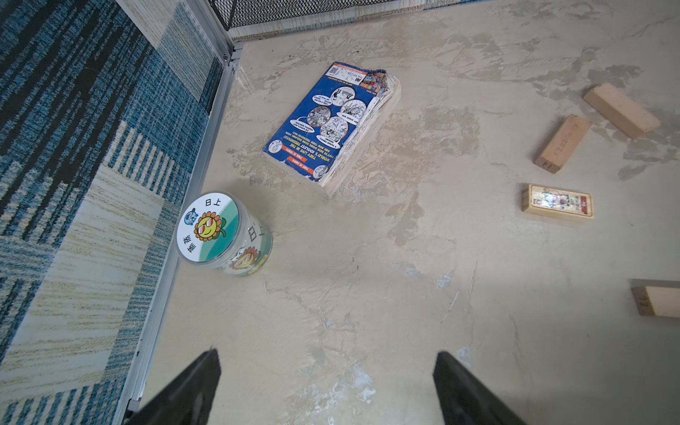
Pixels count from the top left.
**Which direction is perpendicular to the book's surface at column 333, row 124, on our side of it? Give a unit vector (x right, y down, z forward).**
[-0.19, -0.40, -0.90]

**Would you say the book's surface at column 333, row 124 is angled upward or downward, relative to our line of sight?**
Up

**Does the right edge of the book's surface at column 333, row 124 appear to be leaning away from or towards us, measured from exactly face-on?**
Towards

